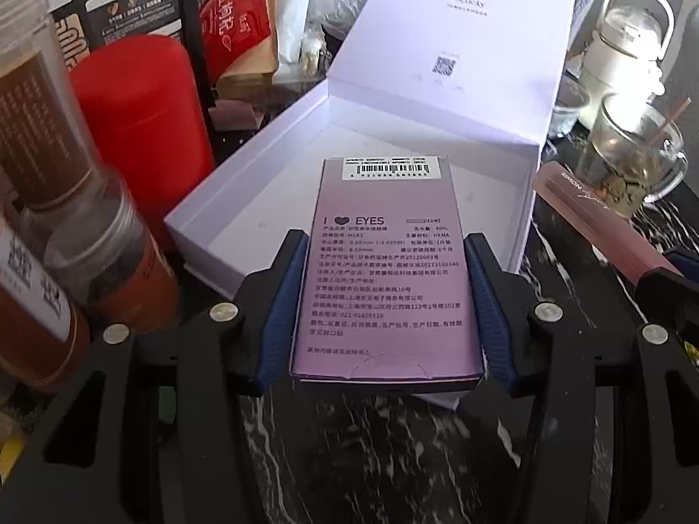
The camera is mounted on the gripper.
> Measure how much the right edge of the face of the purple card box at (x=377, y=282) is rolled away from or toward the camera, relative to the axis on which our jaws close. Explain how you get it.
Normal (right, down, forward): (-0.04, -0.56, -0.83)
Line between the fingertips: (1.00, 0.02, -0.07)
Result: 0°
